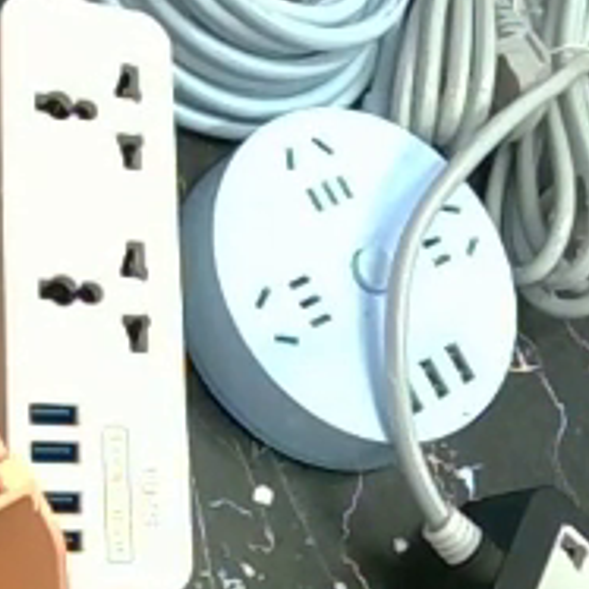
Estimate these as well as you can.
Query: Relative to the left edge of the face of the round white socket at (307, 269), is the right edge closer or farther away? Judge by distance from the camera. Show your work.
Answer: Normal (right, down, forward): x=0.50, y=-0.35, z=-0.79
Result: Farther away.
